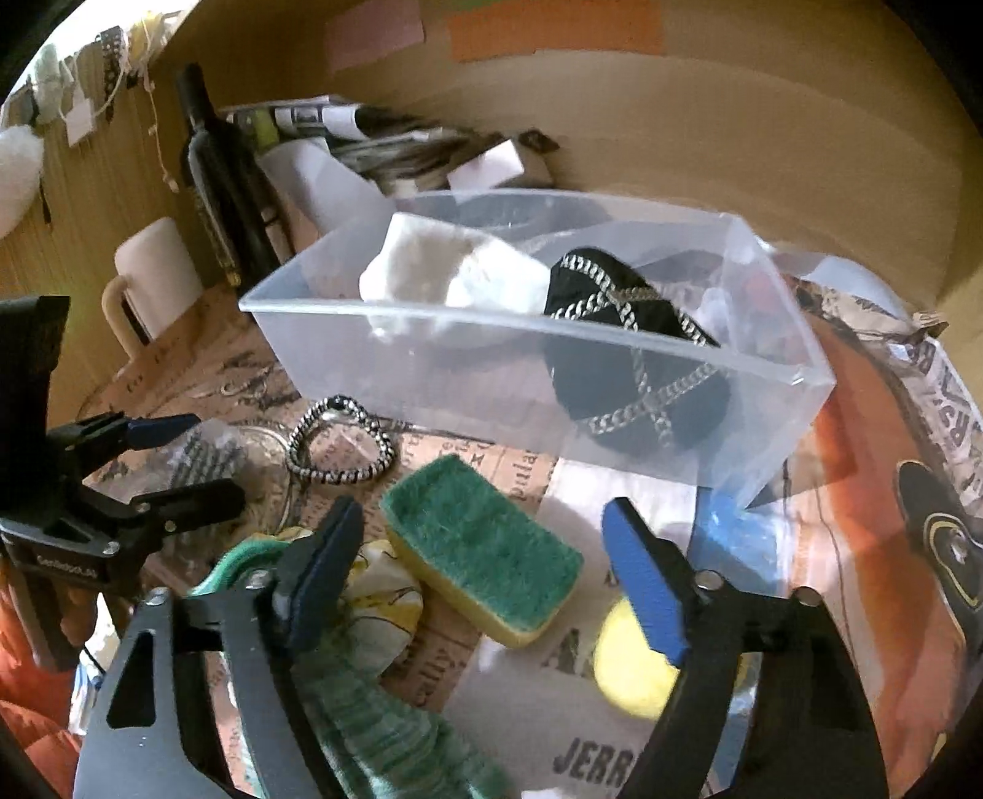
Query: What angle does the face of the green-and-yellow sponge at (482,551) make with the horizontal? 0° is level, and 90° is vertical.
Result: 10°
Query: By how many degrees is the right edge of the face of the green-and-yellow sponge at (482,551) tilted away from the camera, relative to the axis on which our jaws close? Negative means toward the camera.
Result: 3
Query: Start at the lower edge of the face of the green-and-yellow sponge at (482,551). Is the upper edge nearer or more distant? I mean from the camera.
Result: More distant
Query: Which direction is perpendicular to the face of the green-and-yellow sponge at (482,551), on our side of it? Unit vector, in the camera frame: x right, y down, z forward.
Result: (0.08, -0.70, -0.71)
